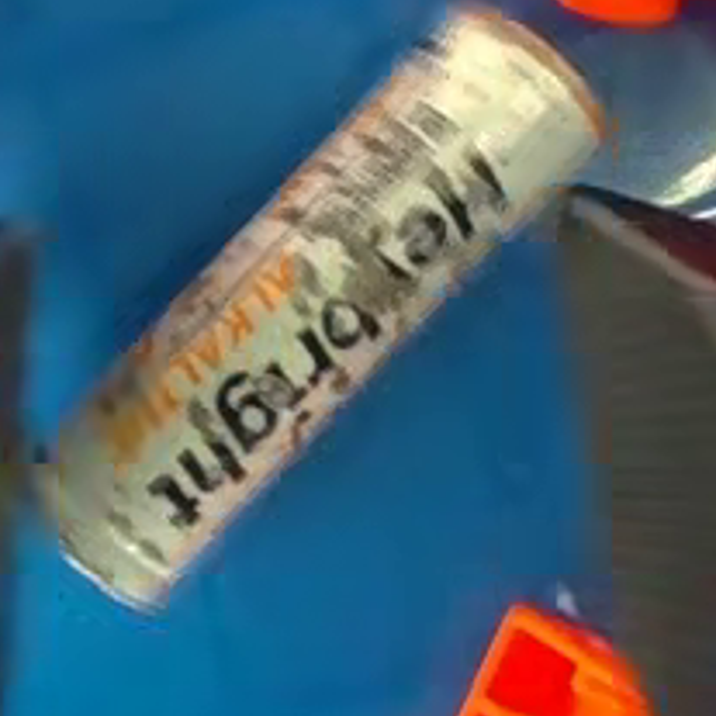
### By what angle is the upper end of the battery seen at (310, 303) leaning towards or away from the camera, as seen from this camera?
4° towards.

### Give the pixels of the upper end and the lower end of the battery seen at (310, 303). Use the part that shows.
(550, 47) and (70, 558)

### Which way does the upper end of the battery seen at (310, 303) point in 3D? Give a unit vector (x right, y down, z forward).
(0.68, -0.73, -0.07)

